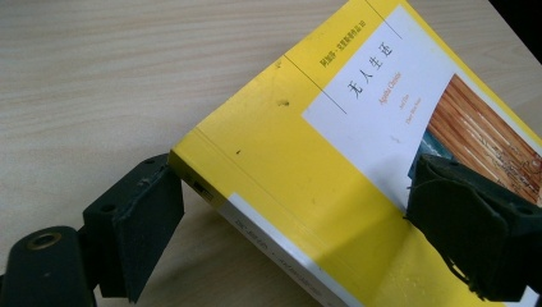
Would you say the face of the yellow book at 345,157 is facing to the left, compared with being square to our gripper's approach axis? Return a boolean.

False

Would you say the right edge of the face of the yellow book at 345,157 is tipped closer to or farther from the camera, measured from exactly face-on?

Farther.

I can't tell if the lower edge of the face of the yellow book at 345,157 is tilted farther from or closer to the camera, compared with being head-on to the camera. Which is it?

Closer.

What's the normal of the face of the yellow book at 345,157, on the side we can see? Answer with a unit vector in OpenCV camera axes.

(0.36, -0.31, -0.88)

